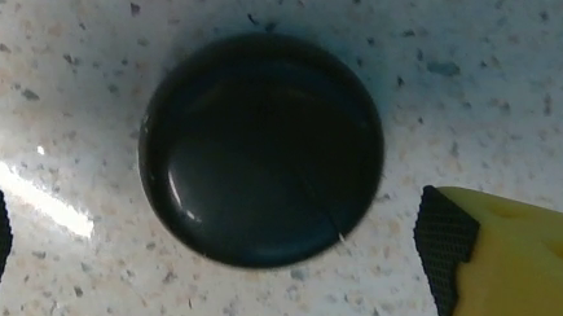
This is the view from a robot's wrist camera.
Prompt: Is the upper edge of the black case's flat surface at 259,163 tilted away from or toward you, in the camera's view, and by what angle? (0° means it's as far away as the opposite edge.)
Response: toward by 27°

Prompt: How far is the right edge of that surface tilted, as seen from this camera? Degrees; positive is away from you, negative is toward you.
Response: 7

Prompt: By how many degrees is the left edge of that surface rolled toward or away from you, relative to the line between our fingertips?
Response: toward by 1°

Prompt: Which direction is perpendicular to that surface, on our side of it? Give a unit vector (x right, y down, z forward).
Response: [0.14, 0.44, -0.89]

